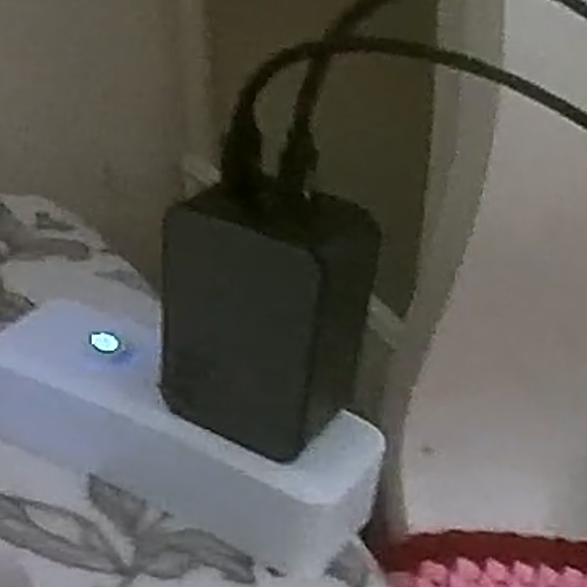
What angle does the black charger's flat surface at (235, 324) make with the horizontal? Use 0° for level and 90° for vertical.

87°

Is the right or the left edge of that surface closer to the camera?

right

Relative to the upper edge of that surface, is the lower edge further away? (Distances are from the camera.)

yes

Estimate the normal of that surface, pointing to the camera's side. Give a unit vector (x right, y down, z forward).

[-0.40, 0.40, -0.83]

